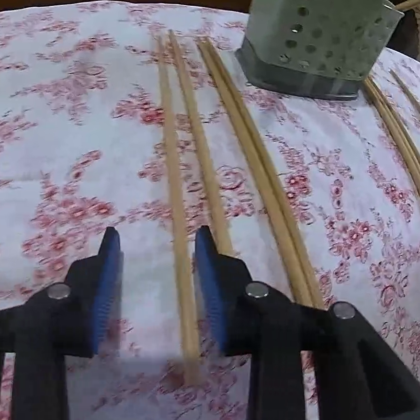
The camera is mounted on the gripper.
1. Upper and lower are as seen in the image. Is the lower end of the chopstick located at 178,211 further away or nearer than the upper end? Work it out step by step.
Ends: lower 193,384; upper 159,37
Axis, upper to lower (right, down, forward): (0.14, 0.88, -0.46)
Result: nearer
